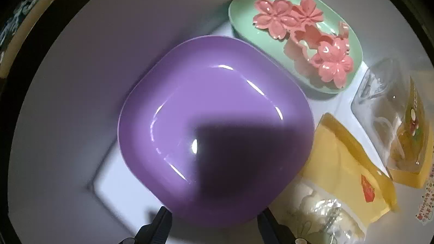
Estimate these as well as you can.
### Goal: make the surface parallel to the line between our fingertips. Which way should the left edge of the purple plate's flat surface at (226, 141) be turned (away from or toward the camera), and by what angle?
Turn it 4 degrees toward the camera.

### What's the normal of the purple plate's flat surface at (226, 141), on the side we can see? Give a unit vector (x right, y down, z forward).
[-0.05, -0.23, -0.97]

